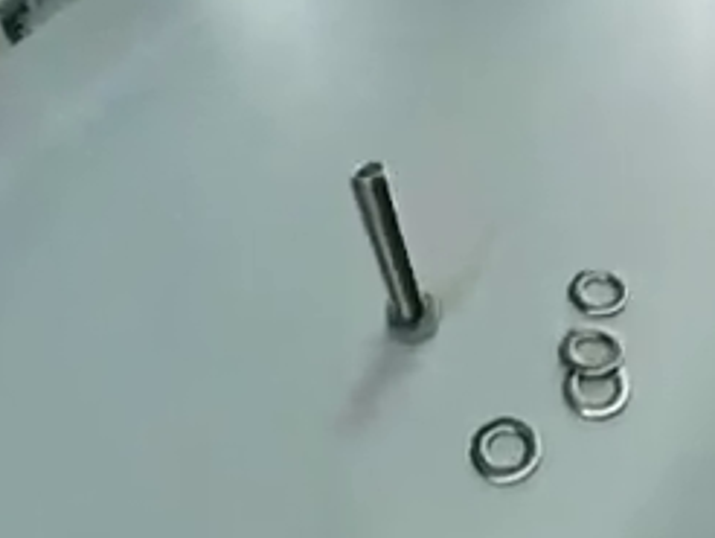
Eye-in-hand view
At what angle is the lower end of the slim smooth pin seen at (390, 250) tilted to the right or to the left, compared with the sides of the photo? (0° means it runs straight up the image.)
17 degrees to the right
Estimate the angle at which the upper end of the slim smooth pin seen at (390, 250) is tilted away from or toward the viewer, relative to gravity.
1 degree away from the viewer
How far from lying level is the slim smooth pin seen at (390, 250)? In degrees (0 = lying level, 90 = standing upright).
89 degrees
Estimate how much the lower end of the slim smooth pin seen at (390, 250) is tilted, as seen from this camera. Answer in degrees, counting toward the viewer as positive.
-44
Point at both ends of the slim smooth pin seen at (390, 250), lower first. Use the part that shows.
(418, 337) and (364, 164)
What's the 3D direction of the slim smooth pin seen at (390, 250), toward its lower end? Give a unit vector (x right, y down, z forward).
(0.28, 0.68, 0.68)
